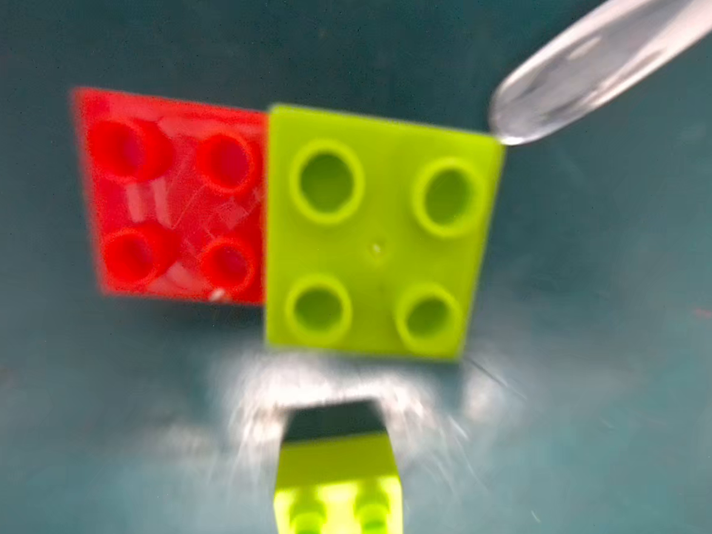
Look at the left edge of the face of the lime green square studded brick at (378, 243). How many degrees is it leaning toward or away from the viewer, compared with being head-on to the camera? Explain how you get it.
Normal (right, down, forward): (0.05, 0.15, -0.99)
Result: toward by 6 degrees
